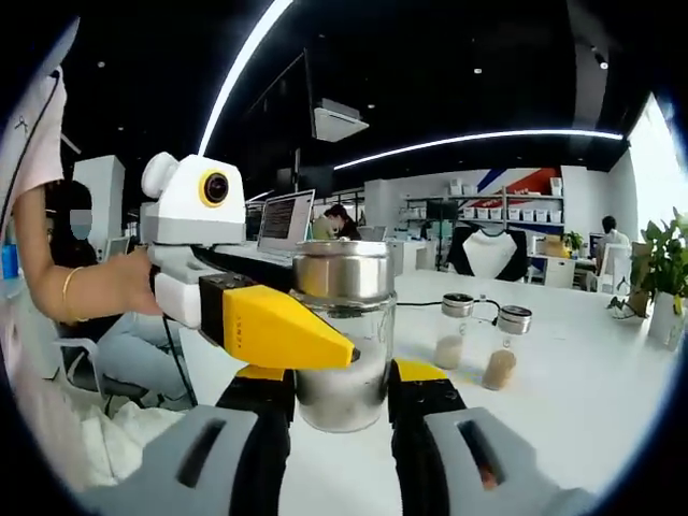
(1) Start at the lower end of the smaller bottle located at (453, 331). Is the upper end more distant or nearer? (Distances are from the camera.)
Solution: Nearer.
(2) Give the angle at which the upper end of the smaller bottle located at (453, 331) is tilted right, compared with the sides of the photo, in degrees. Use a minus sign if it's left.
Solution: 12
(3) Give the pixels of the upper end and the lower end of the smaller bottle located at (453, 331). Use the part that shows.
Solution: (459, 293) and (444, 369)
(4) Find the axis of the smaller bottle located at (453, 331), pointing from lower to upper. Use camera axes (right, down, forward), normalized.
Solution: (0.03, -0.99, -0.13)
